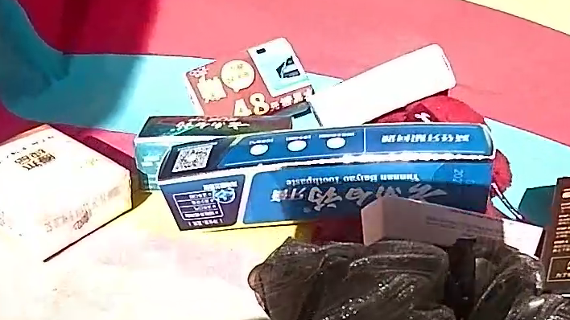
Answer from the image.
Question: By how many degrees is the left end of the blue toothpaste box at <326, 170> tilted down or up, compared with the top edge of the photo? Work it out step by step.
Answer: Ends: left <160, 197>; right <494, 159>
Result: 7 deg down

